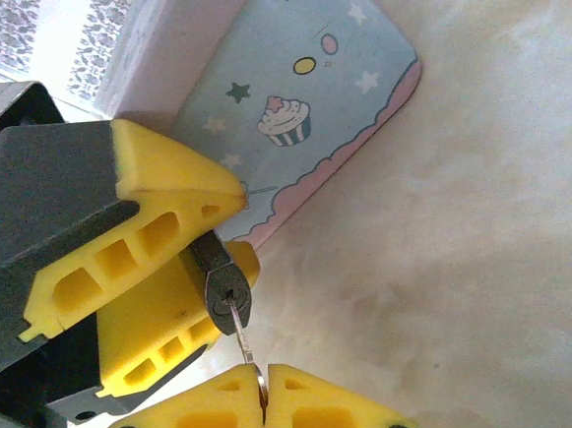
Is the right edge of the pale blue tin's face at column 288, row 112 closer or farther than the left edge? farther
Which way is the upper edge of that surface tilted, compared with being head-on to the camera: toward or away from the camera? toward
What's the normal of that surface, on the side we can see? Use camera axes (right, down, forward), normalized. (0.19, 0.69, -0.70)
